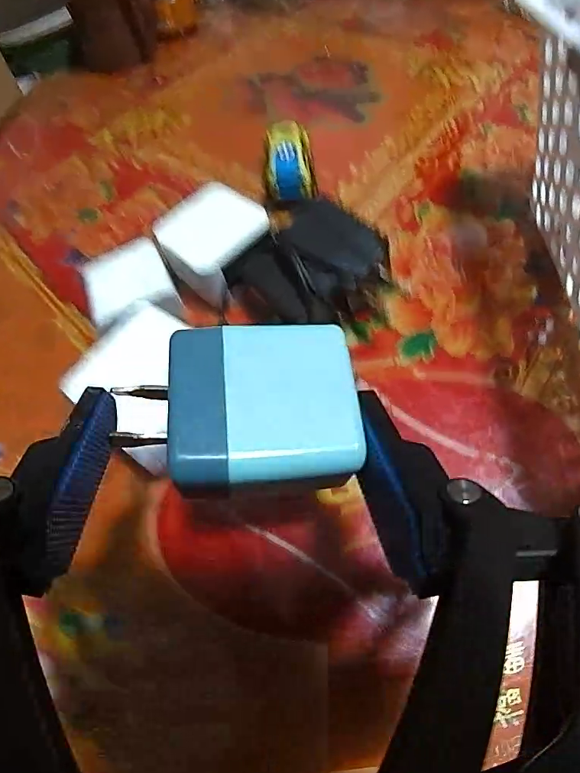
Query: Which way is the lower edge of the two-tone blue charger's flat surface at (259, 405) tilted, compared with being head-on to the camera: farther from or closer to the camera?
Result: closer to the camera
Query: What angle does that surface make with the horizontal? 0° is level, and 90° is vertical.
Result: 10 degrees
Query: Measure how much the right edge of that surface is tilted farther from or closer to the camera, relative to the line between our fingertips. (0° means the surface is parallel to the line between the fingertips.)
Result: 5 degrees closer to the camera
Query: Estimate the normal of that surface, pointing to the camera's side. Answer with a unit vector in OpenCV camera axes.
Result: (0.04, -0.47, -0.88)
